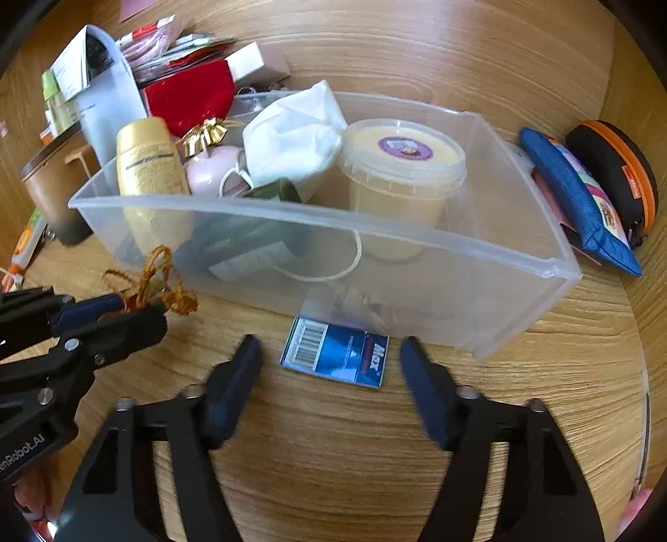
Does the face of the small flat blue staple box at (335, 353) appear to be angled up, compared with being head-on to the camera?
yes
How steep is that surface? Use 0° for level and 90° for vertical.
1 degree
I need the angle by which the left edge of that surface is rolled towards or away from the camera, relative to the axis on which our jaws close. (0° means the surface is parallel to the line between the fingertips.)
0 degrees
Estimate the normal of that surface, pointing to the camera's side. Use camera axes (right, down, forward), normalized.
x=0.02, y=-0.63, z=-0.78
